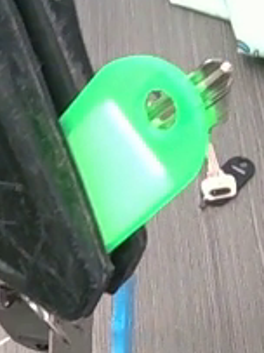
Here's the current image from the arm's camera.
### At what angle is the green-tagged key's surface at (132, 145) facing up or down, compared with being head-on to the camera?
16° down

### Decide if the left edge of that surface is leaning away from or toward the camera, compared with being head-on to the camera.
away

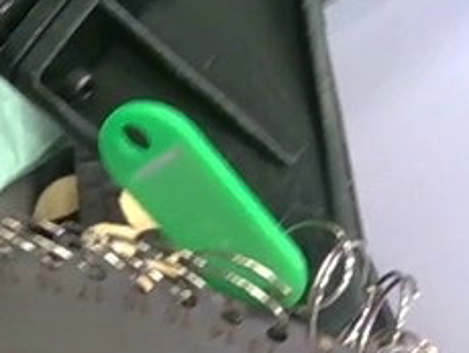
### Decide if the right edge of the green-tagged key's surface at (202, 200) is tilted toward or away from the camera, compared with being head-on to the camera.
toward

